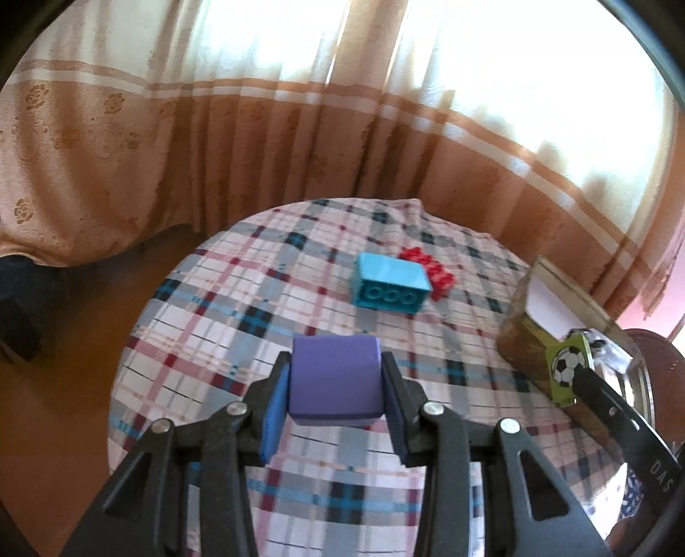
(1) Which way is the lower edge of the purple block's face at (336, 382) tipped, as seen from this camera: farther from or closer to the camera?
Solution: Closer to the camera.
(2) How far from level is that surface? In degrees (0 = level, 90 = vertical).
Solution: 21°.
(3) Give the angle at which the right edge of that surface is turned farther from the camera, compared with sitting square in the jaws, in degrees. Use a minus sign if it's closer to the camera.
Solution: -3
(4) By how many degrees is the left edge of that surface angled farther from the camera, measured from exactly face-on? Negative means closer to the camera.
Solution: 2
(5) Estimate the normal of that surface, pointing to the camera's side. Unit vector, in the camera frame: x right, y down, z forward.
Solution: [-0.01, -0.61, -0.80]
